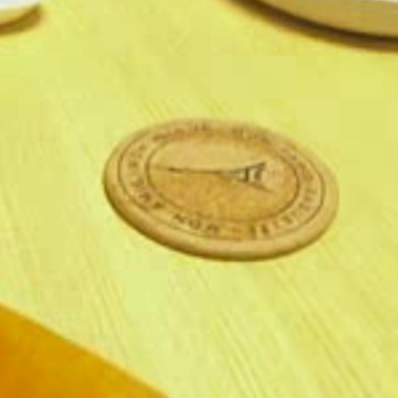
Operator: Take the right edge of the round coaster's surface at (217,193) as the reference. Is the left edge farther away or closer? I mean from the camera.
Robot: closer
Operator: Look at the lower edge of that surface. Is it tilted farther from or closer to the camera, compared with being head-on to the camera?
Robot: closer
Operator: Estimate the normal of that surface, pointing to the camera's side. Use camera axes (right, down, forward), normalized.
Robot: (0.24, -0.72, -0.66)
